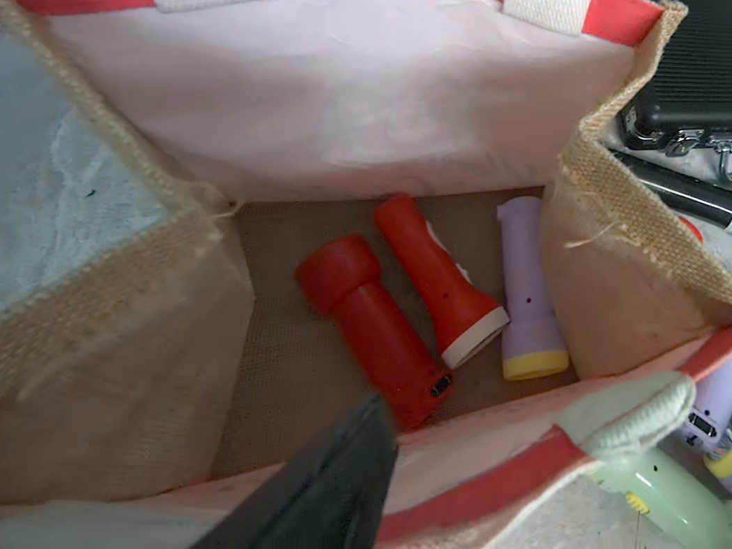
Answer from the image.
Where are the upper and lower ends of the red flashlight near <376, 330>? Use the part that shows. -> <322, 246> and <431, 415>
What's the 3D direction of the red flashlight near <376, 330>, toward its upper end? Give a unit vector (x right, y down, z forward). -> [-0.55, -0.80, 0.23]
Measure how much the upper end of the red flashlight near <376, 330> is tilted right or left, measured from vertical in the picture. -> 33 degrees left.
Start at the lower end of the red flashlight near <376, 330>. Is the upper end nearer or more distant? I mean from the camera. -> More distant.
